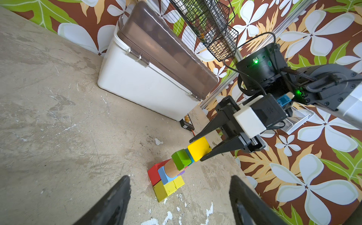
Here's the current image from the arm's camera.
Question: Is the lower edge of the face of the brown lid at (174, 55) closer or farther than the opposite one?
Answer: Farther.

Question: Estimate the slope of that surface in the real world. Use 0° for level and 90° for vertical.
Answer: 86°.

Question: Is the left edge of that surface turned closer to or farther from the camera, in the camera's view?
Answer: Closer.

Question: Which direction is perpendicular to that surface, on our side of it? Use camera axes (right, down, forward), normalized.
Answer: [0.33, 0.63, -0.70]

